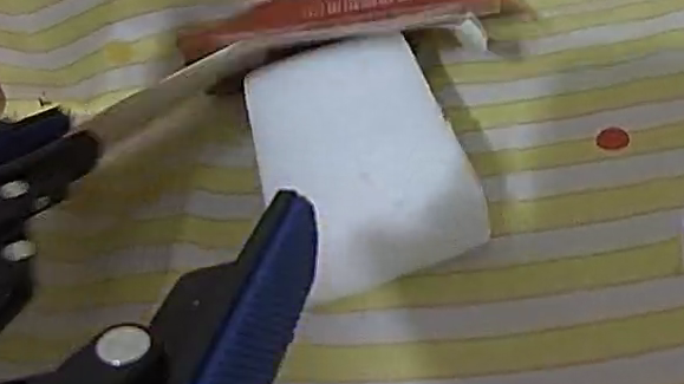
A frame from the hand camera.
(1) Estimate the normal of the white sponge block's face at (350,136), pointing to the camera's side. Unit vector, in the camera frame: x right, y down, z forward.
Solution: [-0.26, -0.58, -0.78]
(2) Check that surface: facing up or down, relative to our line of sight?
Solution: Up.
